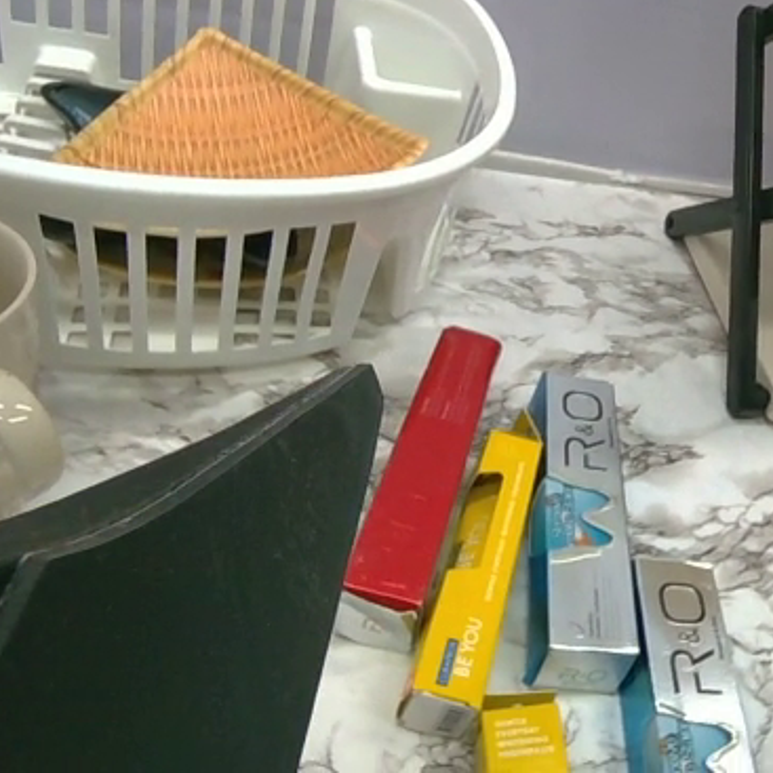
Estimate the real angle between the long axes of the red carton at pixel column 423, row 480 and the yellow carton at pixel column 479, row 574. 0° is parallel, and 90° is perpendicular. 2°.
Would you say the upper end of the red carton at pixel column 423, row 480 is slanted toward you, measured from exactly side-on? No.
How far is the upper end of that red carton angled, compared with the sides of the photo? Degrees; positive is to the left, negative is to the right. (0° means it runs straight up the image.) -19
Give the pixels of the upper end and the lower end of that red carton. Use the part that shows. column 473, row 333 and column 367, row 643
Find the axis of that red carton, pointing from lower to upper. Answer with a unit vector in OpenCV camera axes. [0.29, -0.71, 0.65]
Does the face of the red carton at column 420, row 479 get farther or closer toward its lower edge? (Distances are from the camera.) Closer.
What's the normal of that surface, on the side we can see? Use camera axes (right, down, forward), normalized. [0.13, -0.64, -0.76]
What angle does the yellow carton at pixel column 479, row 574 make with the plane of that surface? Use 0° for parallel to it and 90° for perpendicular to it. 1°.
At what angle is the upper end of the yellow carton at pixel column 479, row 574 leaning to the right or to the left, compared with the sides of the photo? 15° to the right.
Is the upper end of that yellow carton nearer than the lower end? No.
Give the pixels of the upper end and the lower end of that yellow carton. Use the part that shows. column 517, row 433 and column 435, row 734
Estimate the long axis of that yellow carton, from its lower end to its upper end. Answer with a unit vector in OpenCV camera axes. [0.31, -0.68, 0.66]
